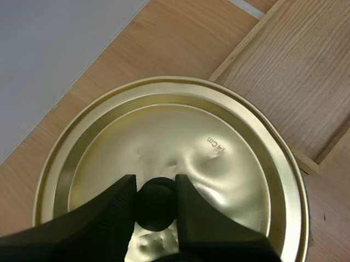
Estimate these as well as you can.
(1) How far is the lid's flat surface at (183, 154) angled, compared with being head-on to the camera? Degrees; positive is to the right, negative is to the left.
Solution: -4
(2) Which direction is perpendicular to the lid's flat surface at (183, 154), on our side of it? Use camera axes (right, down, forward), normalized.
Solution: [-0.10, -0.16, -0.98]
